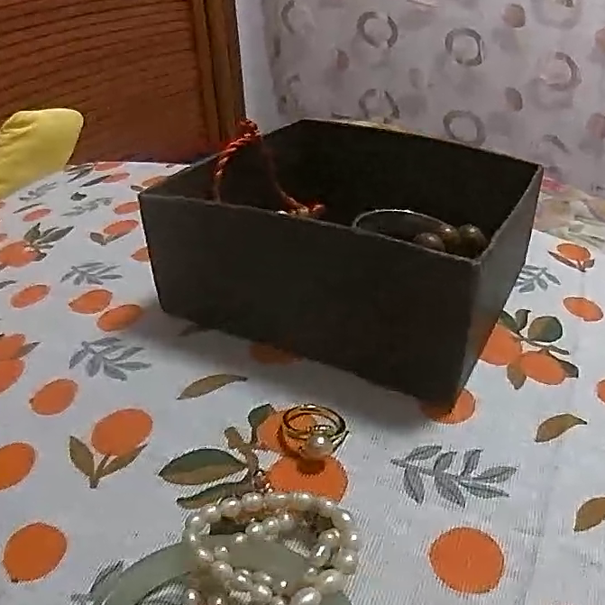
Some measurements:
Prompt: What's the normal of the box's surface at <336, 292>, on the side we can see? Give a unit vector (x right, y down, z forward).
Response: x=-0.50, y=0.48, z=-0.72

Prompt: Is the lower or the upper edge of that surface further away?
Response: the lower edge

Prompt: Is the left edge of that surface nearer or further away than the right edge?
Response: further away

